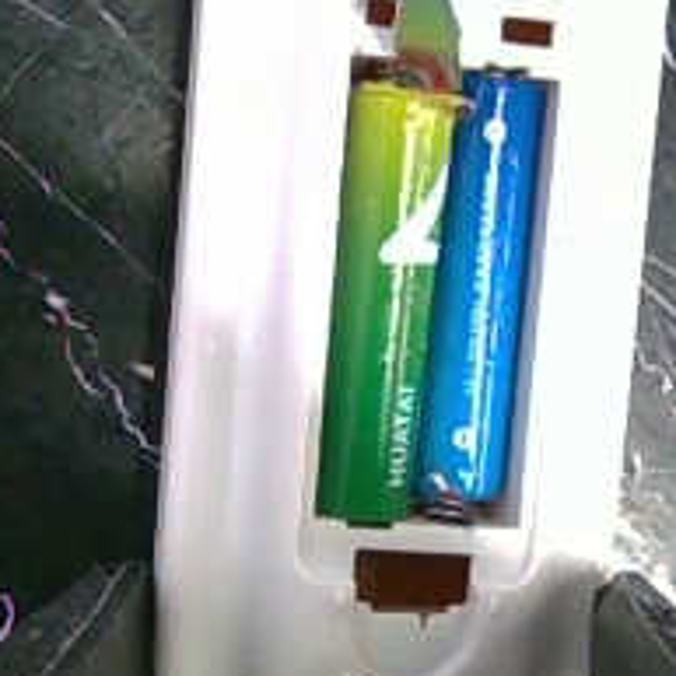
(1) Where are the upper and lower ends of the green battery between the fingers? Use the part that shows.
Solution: (x=399, y=83) and (x=367, y=524)
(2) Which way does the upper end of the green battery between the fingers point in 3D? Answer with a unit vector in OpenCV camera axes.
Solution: (0.07, -1.00, -0.05)
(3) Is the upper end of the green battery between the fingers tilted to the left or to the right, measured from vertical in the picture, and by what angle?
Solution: 4° right
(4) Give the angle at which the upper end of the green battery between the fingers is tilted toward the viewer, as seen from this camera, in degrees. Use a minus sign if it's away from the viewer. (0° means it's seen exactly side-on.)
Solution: 1
